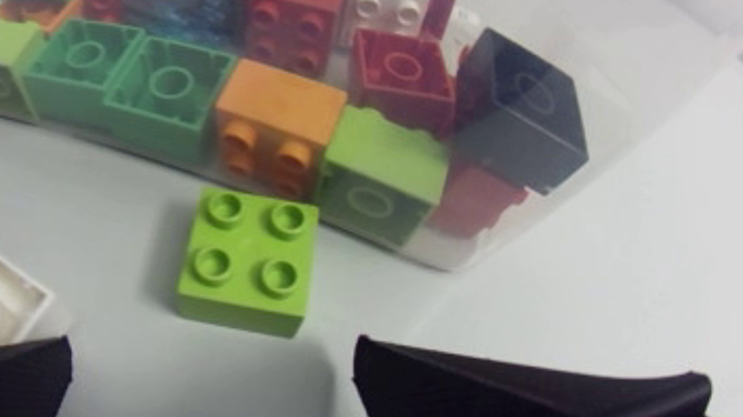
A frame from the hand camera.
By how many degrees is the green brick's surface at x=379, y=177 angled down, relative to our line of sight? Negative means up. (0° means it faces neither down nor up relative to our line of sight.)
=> 51
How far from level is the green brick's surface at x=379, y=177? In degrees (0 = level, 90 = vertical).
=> 88 degrees
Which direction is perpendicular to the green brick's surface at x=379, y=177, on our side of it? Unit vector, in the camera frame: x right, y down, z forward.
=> x=-0.23, y=0.79, z=-0.56
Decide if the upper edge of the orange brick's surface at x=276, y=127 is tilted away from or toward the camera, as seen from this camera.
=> Toward the camera
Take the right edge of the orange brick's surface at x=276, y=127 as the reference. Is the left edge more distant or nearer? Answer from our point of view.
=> More distant
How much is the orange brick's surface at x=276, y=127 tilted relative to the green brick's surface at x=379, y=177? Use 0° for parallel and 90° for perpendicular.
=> 2 degrees
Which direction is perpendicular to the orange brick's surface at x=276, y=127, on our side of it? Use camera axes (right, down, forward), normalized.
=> x=-0.25, y=0.81, z=-0.54
